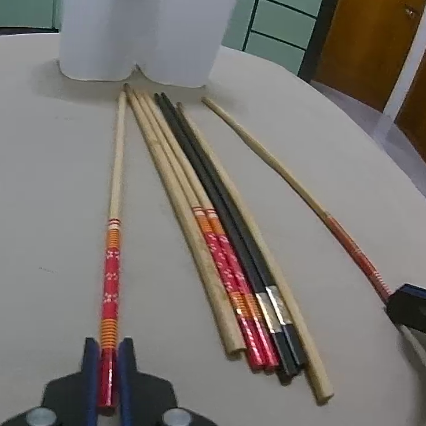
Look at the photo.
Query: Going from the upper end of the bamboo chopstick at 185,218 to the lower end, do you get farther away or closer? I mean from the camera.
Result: closer
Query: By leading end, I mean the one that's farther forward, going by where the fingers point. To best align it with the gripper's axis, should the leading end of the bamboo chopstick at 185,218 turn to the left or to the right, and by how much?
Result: turn it 10° right
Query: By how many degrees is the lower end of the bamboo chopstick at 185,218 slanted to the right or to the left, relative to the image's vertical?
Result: 23° right
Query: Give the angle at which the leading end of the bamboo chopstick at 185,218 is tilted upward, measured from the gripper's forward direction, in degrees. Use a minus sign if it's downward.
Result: 36
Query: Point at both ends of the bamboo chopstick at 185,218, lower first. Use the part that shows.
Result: 236,354 and 124,86
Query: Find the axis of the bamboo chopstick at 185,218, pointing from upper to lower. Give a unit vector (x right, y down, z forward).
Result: x=0.34, y=0.69, z=-0.64
